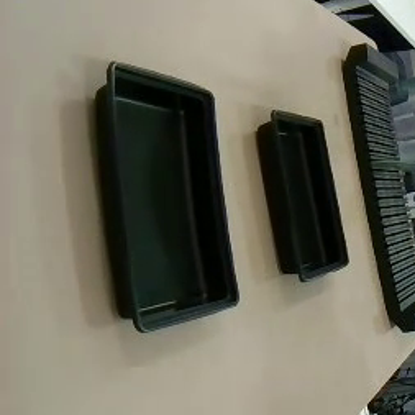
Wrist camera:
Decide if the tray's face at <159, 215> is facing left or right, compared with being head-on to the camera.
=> right
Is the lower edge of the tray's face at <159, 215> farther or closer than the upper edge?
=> closer
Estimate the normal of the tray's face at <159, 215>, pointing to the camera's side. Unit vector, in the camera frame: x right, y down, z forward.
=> (0.81, -0.19, -0.56)
